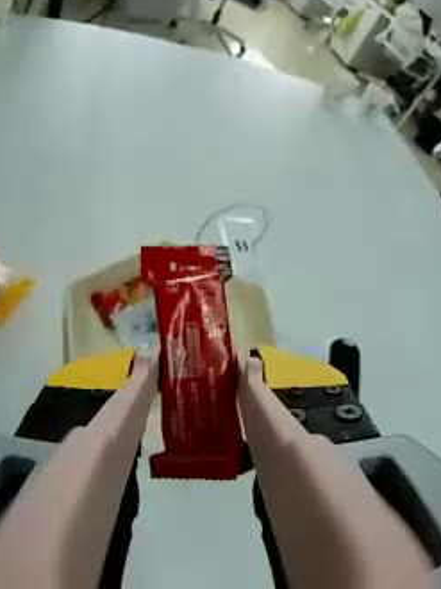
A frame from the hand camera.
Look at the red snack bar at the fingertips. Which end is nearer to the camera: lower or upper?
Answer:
Lower
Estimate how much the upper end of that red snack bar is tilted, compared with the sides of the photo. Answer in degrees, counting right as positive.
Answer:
-6
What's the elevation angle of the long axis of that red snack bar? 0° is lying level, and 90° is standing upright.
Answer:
0°
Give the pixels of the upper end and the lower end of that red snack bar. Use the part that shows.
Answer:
x=182, y=245 and x=208, y=479
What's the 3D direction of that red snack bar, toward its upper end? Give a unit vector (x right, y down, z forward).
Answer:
[-0.13, -0.91, 0.40]
